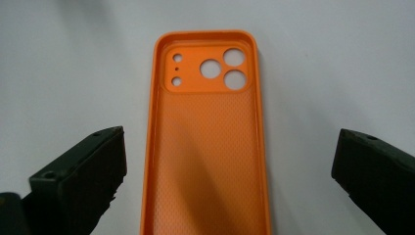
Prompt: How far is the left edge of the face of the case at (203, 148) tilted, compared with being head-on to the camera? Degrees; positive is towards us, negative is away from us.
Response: -4

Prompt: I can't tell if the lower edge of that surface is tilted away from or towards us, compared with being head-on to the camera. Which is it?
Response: Towards us

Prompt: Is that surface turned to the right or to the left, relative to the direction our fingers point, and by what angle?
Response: 4° to the left

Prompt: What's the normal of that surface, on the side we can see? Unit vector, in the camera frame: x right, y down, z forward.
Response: (-0.04, -0.32, -0.95)

